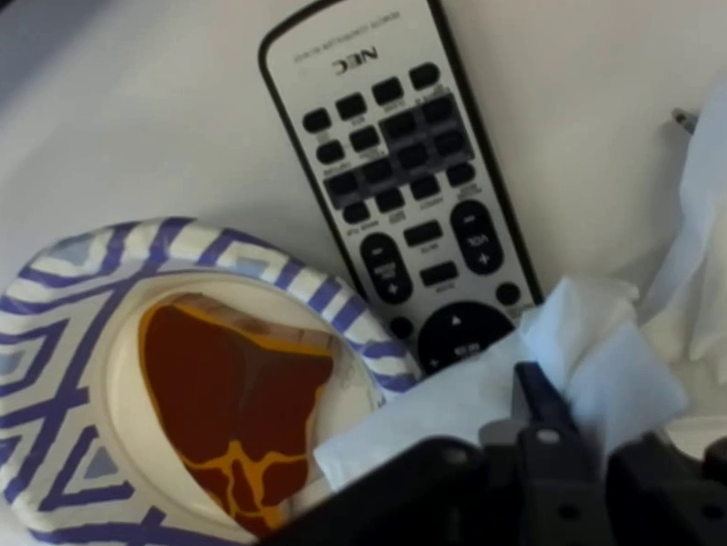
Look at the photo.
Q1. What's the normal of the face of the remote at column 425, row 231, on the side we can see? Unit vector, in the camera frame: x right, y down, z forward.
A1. (-0.17, 0.23, -0.96)

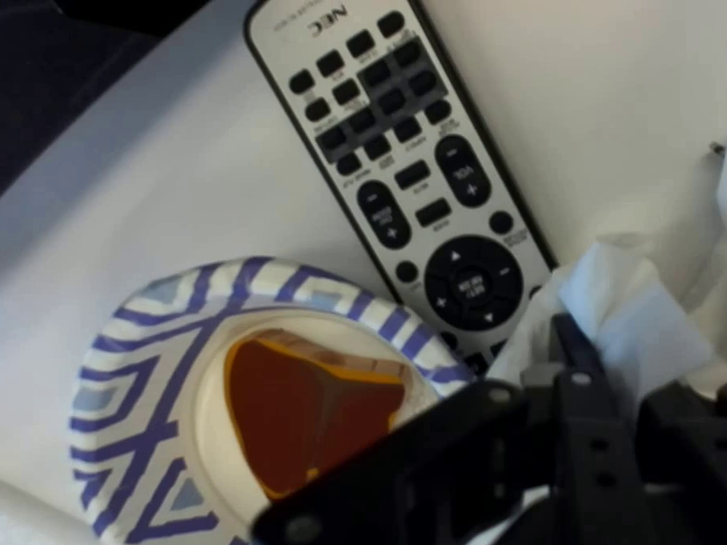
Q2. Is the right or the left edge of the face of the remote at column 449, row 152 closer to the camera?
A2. the right edge

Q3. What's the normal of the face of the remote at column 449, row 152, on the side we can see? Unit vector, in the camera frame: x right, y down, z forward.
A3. (-0.34, 0.17, -0.93)

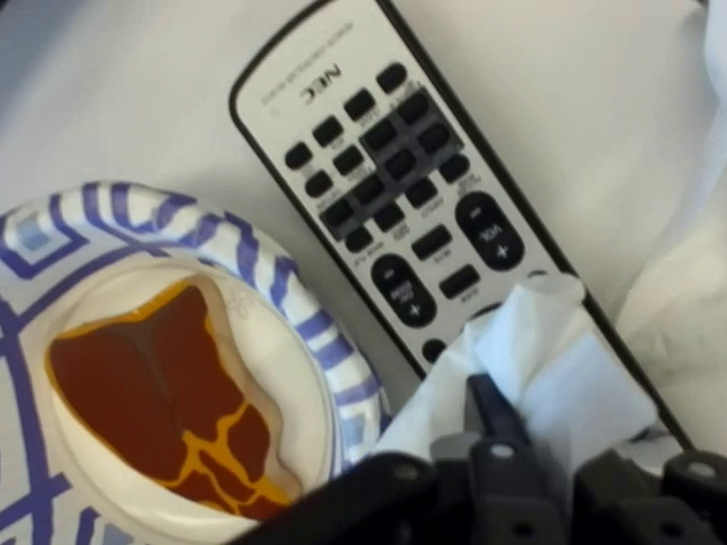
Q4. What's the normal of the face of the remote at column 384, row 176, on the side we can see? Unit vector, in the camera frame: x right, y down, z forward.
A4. (-0.23, 0.20, -0.95)

